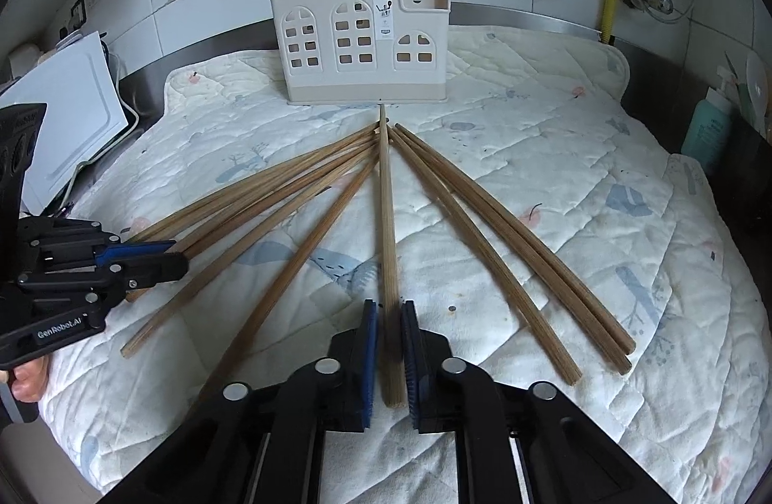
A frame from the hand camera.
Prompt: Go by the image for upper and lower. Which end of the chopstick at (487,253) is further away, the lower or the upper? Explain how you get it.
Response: Ends: lower (574,383); upper (387,129)
Axis, upper to lower (right, down, forward): [0.34, 0.71, -0.62]
Result: Upper.

